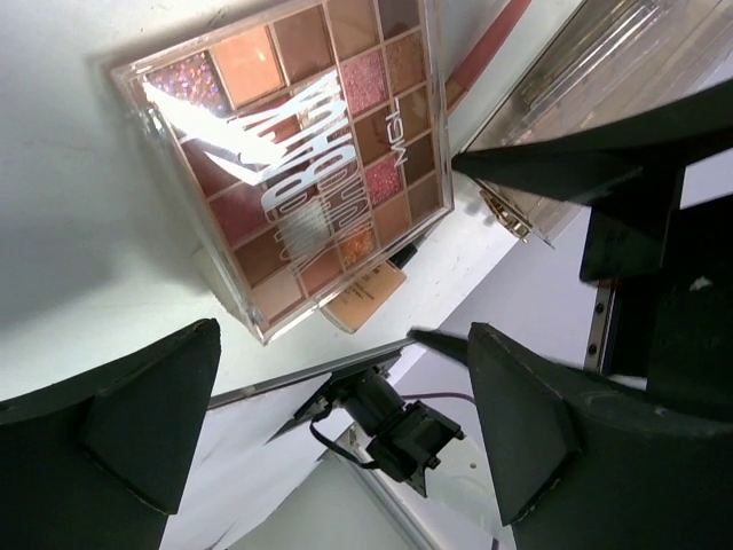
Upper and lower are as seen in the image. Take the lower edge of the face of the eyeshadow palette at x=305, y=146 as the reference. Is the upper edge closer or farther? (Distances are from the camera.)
closer
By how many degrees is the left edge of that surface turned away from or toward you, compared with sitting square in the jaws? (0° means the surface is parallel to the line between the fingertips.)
toward by 40°
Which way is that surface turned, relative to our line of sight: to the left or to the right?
right
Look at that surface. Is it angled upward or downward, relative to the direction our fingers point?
up
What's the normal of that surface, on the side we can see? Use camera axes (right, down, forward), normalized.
x=0.64, y=0.44, z=-0.63
